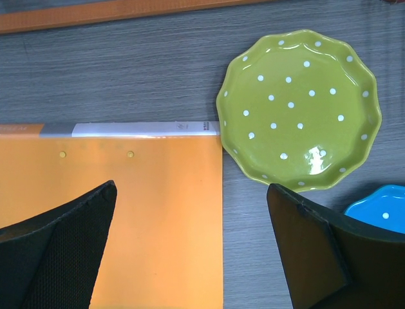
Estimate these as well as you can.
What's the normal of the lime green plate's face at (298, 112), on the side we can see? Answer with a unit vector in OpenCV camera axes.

[-0.03, -0.02, -1.00]

